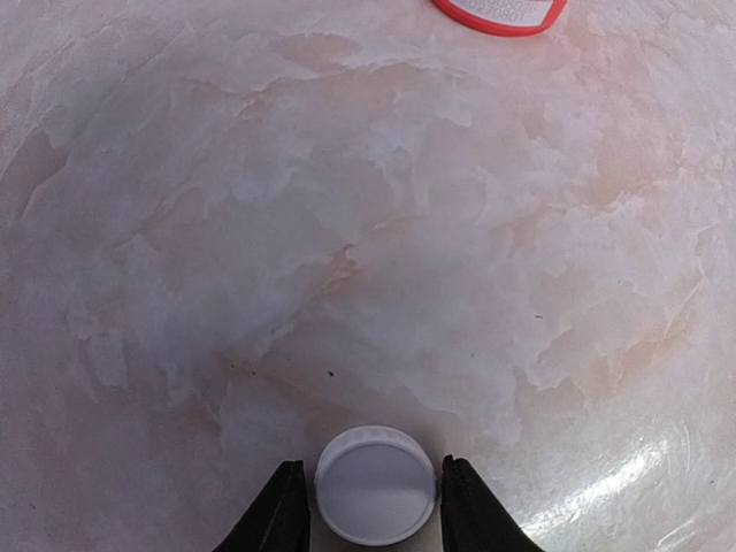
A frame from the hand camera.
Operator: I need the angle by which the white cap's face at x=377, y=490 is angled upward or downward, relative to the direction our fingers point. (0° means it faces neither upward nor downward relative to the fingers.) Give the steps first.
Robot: Normal (right, down, forward): [0.04, -0.17, -0.98]
Fingers: [0.00, -0.44, 0.90]
Result: 36° upward
